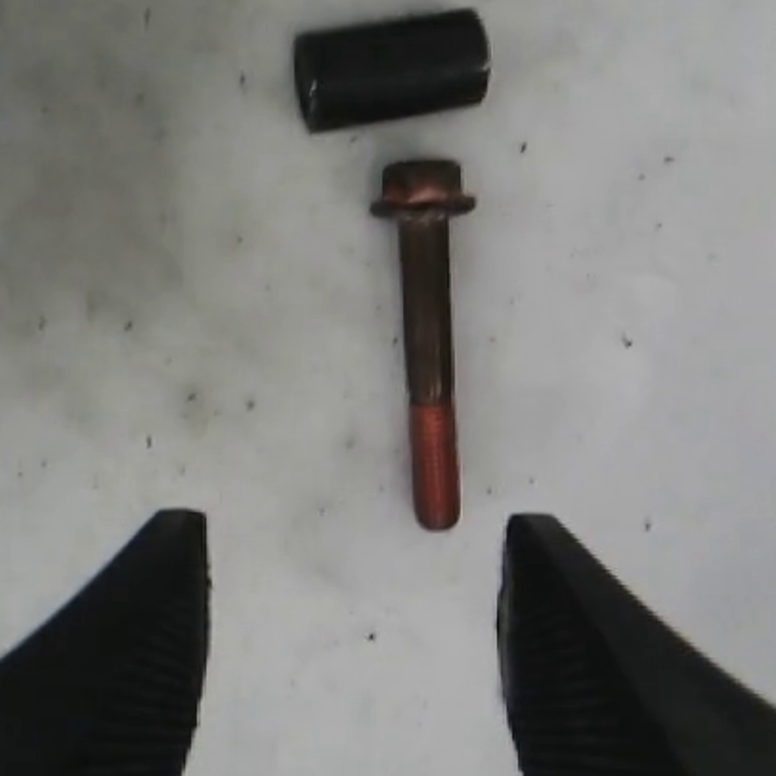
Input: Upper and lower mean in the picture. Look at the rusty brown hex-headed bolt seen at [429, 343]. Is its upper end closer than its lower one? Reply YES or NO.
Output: YES
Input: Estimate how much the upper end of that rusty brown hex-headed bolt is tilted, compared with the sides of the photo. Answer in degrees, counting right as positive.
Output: -3
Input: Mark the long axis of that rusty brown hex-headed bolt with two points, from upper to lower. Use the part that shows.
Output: [419, 160] and [440, 530]
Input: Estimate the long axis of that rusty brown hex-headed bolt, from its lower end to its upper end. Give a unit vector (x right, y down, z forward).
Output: [-0.06, -0.93, -0.37]
